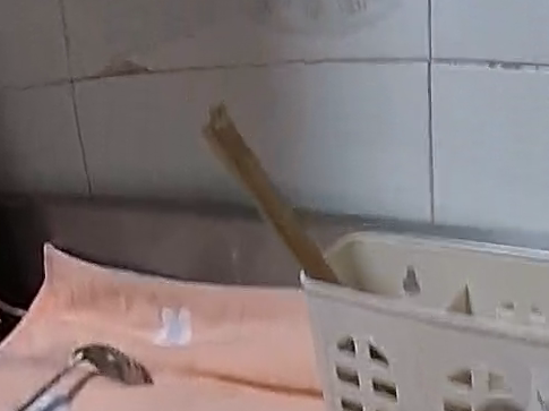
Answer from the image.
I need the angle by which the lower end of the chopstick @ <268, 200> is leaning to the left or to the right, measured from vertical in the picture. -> 35° right
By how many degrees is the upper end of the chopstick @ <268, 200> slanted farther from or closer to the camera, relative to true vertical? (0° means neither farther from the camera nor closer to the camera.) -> 3° closer
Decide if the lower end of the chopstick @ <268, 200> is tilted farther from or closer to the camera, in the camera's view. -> Farther
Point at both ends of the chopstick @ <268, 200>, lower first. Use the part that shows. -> <331, 288> and <207, 112>
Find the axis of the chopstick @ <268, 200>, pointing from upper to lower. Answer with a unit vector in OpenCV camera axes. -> (0.55, 0.76, 0.36)
